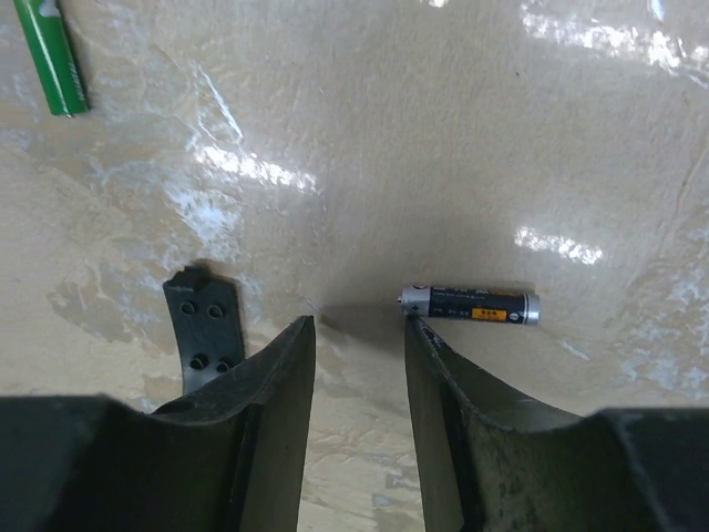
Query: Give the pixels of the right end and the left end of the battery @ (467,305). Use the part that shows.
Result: (540,311) and (399,299)
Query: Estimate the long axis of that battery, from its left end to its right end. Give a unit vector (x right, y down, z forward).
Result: x=0.96, y=0.07, z=-0.27
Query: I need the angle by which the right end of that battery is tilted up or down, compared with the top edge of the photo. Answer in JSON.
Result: {"direction": "down", "degrees": 5}
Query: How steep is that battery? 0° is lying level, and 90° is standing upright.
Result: 3°.
